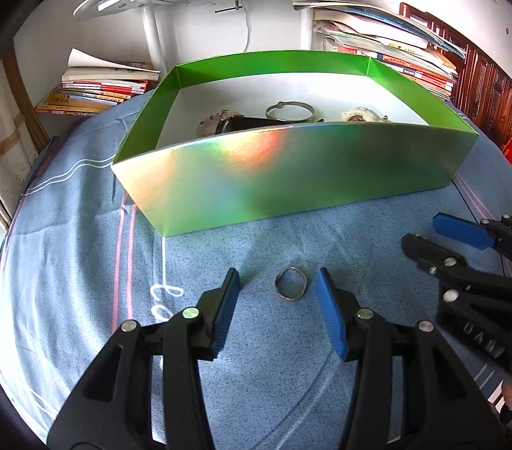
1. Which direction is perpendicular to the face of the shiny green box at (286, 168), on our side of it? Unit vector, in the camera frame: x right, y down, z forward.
[0.16, 0.83, -0.53]
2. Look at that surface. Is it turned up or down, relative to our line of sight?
down
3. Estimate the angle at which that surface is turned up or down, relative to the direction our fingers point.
42 degrees down
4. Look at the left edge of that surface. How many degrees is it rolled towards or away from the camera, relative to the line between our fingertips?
12 degrees towards
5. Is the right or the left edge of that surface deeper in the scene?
right
